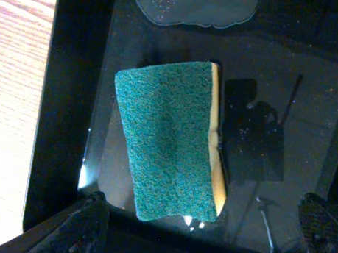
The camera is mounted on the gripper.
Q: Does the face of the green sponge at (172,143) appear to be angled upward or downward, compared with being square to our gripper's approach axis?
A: Up.
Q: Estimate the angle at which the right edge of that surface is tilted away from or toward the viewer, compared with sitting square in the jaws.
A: 5 degrees toward.
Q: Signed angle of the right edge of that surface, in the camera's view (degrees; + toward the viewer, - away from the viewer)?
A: 12
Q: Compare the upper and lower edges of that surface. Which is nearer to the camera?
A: Upper.
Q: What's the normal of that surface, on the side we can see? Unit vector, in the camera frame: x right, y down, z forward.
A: (-0.22, 0.09, -0.97)
